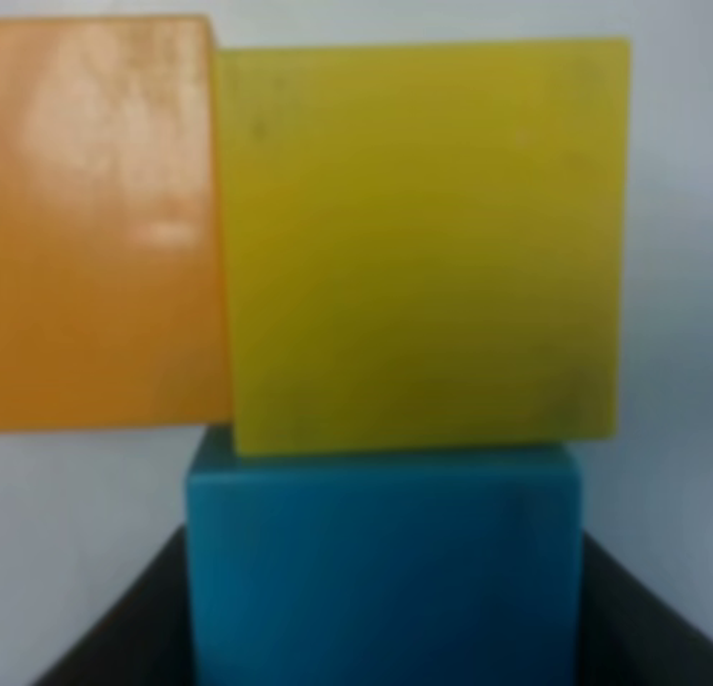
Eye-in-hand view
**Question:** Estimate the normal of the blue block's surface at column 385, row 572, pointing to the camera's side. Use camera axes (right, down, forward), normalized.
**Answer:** (0.08, 0.25, -0.97)

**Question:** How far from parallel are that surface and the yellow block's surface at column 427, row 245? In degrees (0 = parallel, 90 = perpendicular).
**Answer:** 2 degrees

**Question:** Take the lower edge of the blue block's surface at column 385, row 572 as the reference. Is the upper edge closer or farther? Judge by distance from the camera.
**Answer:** Closer

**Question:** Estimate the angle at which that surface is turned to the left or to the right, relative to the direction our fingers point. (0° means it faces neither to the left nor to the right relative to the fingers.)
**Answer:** 3 degrees to the right

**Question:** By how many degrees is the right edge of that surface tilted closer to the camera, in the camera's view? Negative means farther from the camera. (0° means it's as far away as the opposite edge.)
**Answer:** -7

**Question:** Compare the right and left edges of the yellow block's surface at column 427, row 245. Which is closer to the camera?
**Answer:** The left edge

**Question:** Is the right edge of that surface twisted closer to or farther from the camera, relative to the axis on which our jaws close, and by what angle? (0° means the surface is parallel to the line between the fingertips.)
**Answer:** 4 degrees farther from the camera

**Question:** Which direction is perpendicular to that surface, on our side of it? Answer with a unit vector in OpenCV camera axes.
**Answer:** (0.11, 0.24, -0.96)

